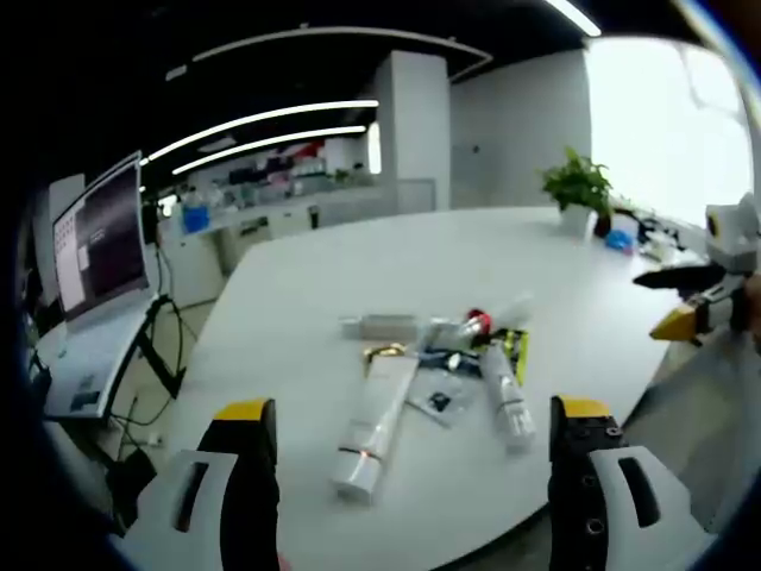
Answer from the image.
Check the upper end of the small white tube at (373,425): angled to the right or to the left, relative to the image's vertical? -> Right.
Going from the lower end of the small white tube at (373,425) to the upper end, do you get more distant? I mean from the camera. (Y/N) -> Y
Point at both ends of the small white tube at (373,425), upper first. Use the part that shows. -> (399,352) and (348,496)
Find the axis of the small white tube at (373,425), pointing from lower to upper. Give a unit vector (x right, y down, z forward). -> x=0.26, y=-0.36, z=0.90
